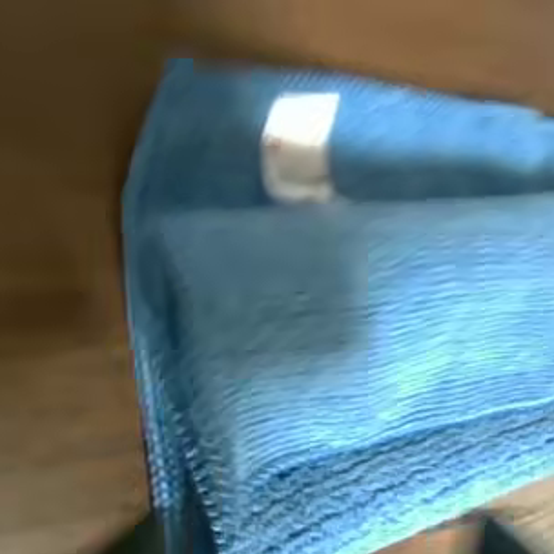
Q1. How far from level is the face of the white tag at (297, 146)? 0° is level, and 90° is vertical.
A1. 2 degrees

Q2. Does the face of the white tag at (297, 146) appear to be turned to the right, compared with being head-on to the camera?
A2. Yes

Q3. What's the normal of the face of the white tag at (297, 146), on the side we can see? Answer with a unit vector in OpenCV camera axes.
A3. (0.52, 0.06, -0.85)

